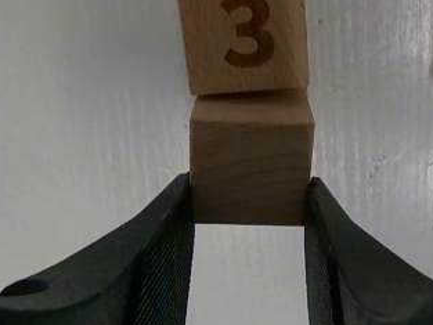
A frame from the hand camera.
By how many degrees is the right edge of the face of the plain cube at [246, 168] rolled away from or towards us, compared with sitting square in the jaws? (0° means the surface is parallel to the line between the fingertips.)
away by 1°
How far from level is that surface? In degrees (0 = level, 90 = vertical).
2°
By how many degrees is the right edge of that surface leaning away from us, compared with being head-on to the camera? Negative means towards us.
-2
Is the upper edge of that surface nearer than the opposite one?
yes
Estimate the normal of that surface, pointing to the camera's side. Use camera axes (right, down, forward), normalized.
[-0.09, 0.44, -0.89]
